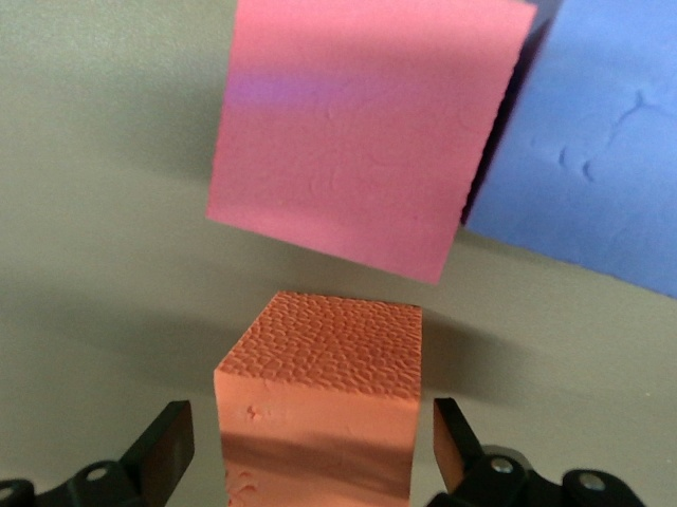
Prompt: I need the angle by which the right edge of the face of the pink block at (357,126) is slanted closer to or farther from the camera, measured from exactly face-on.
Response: 10 degrees closer

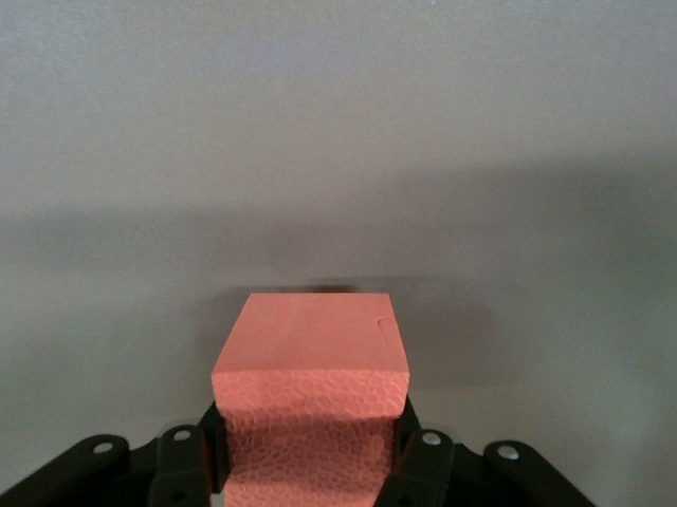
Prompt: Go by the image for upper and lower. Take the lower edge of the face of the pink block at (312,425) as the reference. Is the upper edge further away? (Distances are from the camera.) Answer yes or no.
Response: no

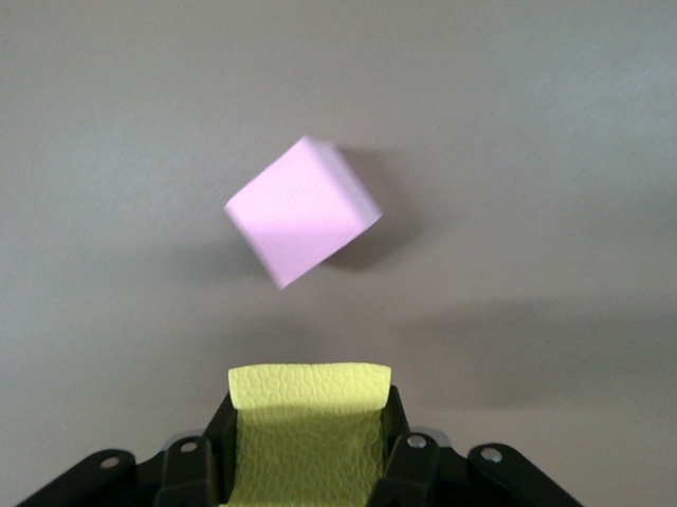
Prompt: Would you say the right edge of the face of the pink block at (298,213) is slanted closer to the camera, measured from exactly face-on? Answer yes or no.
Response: yes

